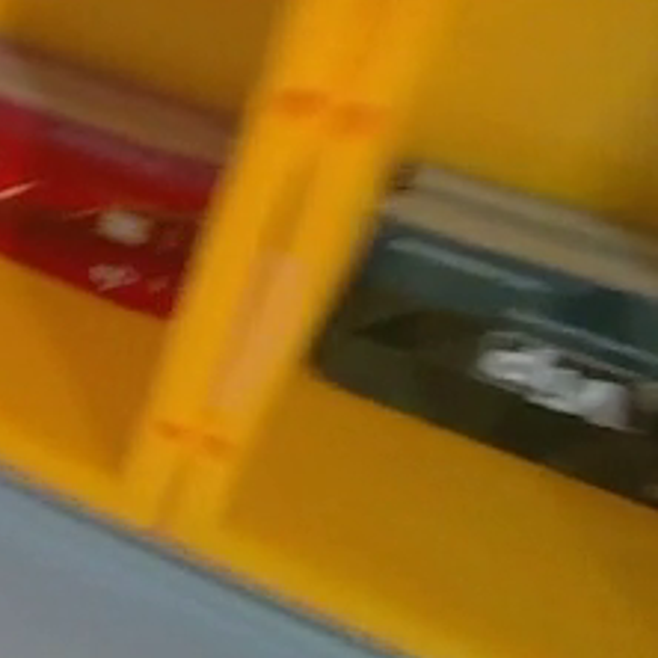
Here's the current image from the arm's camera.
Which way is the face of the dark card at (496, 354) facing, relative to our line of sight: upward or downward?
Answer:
Down
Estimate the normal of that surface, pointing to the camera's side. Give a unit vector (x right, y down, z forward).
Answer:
x=-0.19, y=0.60, z=-0.78
